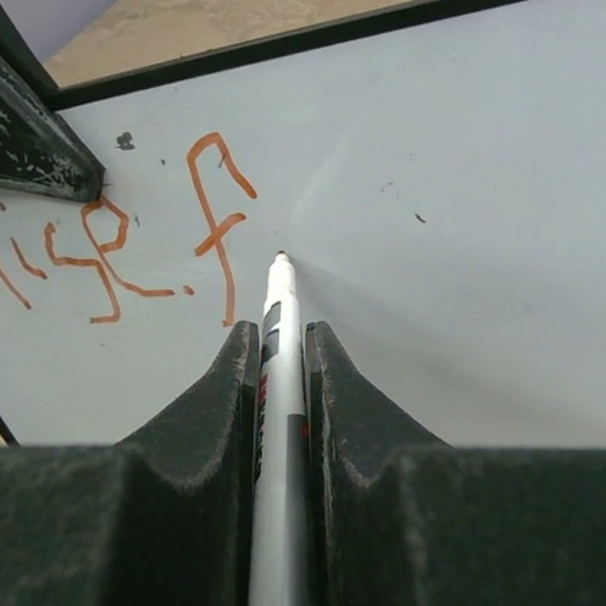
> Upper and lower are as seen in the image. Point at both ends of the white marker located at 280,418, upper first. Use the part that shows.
282,252 and 278,605
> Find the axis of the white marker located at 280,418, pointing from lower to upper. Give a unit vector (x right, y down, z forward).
(-0.03, -0.41, 0.91)
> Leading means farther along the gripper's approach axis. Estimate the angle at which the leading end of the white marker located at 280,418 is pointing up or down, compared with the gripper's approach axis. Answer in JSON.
{"direction": "down", "degrees": 25}
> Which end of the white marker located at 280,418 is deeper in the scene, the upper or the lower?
the upper end
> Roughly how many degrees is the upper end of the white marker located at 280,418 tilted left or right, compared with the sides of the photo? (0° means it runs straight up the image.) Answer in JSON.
{"direction": "right", "degrees": 1}
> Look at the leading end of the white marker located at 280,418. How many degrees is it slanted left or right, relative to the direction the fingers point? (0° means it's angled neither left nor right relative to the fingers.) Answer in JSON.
{"direction": "none", "degrees": 0}
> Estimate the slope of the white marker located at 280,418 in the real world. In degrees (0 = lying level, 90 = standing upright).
29 degrees
